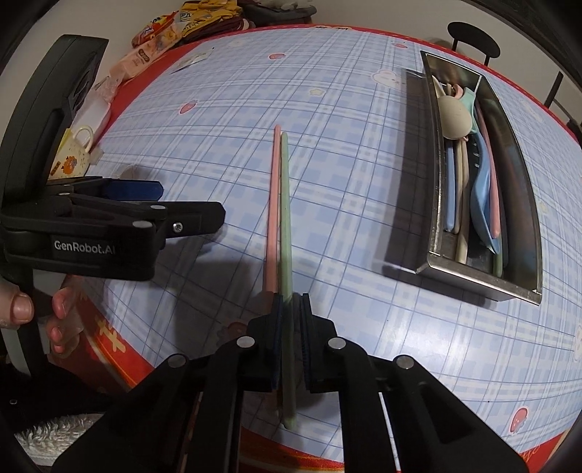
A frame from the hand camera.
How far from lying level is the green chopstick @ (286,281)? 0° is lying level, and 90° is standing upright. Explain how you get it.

Ends: upper (284,132); lower (290,429)
Axis, lower to upper (right, down, forward): (-0.03, -0.93, 0.38)
Up: (-0.16, -0.37, -0.92)
Result: 0°.

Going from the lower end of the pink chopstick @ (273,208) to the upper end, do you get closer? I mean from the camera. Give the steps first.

Ends: upper (278,124); lower (270,292)
Axis, lower to upper (right, down, forward): (0.01, -0.93, 0.37)
Result: No.

